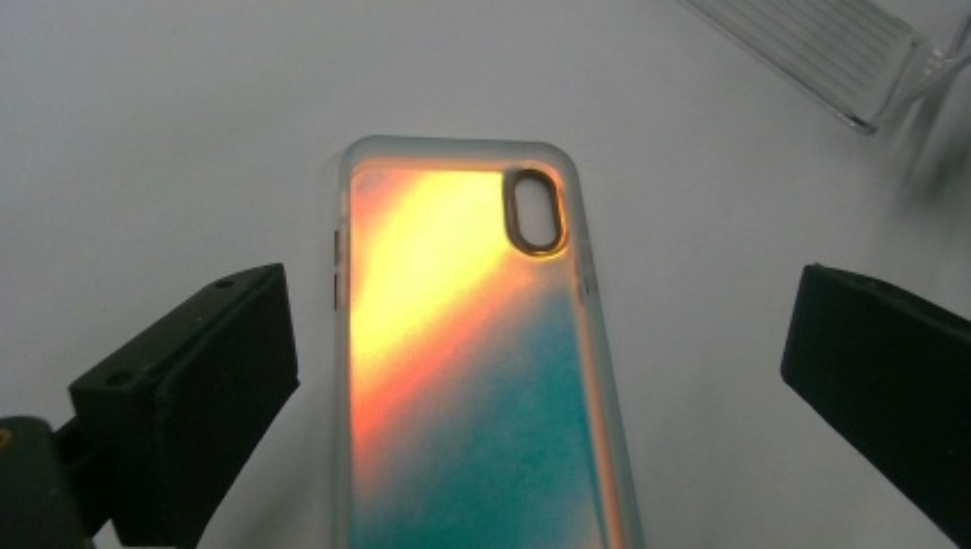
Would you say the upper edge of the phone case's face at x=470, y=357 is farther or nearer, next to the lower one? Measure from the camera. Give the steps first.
Normal (right, down, forward): x=0.20, y=-0.40, z=-0.90
Result: Farther
